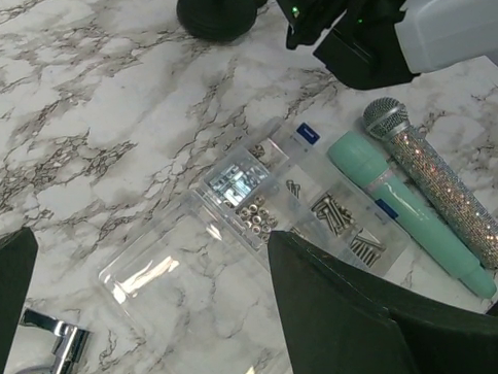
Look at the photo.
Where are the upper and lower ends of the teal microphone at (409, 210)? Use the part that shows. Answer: (340, 138) and (492, 296)
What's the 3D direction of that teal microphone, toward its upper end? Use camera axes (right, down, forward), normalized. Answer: x=-0.67, y=-0.75, z=0.03
